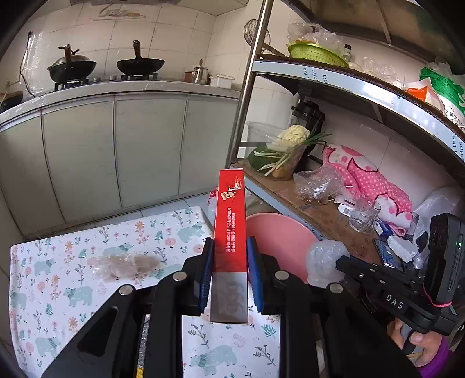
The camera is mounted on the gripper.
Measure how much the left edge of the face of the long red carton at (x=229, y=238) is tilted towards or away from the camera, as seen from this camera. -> Away by 4 degrees
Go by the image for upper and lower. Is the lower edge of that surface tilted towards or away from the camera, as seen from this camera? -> Towards
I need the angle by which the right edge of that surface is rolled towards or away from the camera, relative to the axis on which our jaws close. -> Towards by 3 degrees
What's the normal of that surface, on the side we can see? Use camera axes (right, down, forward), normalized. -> (-0.04, -0.71, -0.71)
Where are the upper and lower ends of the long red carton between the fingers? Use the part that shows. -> (x=231, y=168) and (x=229, y=323)
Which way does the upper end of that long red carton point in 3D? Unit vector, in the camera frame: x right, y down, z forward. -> (0.00, -0.71, 0.70)
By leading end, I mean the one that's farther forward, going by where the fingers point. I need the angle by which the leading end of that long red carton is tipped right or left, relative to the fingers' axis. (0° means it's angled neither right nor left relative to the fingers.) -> Right by 1 degree
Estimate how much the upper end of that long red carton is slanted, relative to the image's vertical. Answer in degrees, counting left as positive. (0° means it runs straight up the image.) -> -1
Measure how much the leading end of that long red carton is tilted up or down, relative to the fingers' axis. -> Up by 33 degrees
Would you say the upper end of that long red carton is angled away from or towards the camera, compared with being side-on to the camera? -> Away
